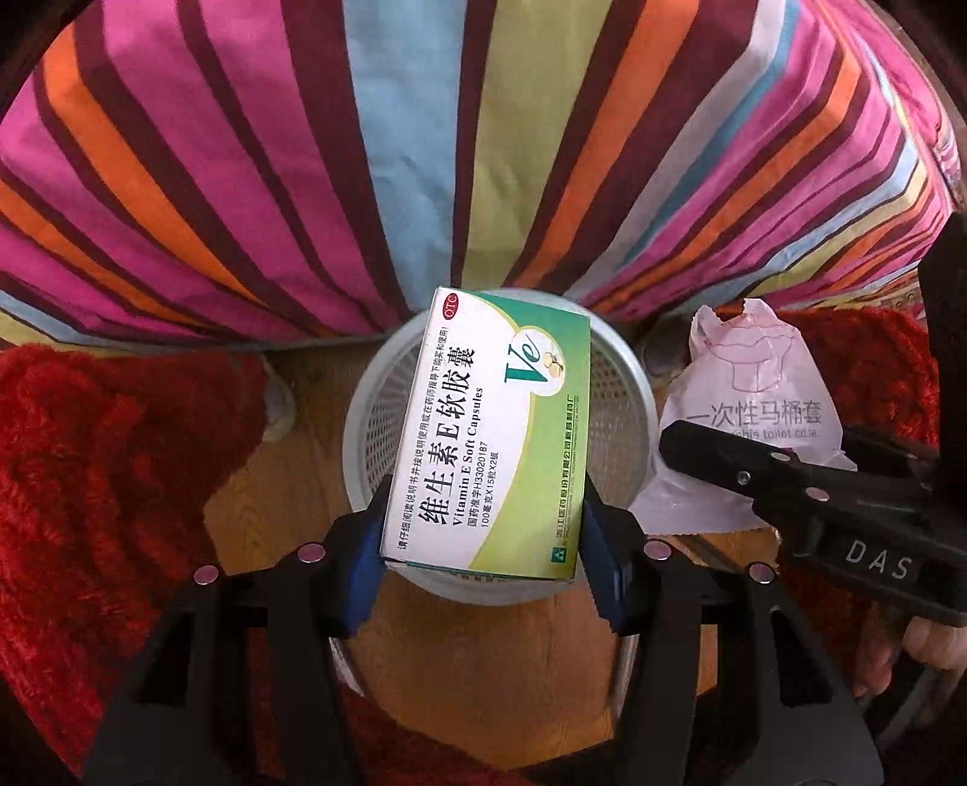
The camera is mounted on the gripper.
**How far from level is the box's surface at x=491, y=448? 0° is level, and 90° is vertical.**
21 degrees

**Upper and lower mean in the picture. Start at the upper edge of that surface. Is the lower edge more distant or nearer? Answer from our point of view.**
Nearer

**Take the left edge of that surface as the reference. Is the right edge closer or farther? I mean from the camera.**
Farther

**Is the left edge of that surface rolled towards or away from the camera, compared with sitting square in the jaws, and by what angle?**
Towards by 7 degrees

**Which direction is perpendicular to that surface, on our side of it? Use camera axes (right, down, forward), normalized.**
x=0.14, y=-0.36, z=-0.92

